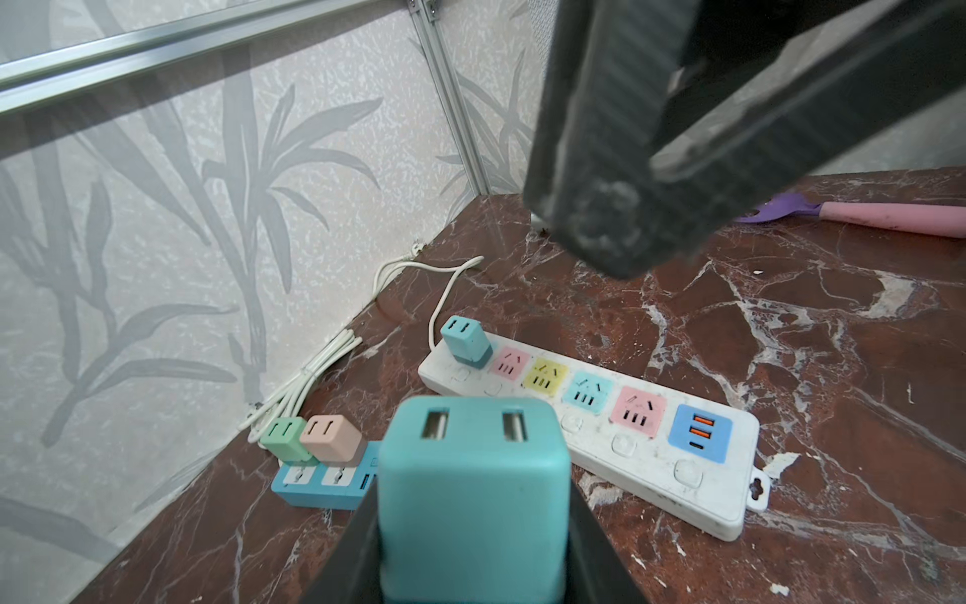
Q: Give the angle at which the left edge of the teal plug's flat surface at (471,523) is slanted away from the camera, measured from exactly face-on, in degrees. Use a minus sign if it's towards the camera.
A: 4
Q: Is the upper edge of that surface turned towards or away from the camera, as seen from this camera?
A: Towards.
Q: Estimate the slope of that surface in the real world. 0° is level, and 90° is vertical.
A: 60°.
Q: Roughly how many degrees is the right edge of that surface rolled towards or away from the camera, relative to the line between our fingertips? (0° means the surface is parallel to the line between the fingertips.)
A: Towards by 2°.
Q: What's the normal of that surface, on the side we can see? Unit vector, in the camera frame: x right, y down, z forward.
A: [-0.03, 0.12, -0.99]
